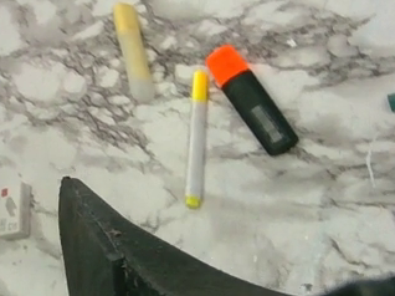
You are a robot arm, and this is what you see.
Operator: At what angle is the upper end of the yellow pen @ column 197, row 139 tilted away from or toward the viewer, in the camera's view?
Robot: Away by 21 degrees
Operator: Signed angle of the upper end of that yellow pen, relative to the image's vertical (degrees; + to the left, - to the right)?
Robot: -3
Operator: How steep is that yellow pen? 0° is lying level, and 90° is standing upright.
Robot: 1 degree
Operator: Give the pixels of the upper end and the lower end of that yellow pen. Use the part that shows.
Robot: column 201, row 70 and column 193, row 208
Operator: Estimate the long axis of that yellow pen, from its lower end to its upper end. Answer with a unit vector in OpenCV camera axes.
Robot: (0.06, -0.94, 0.34)
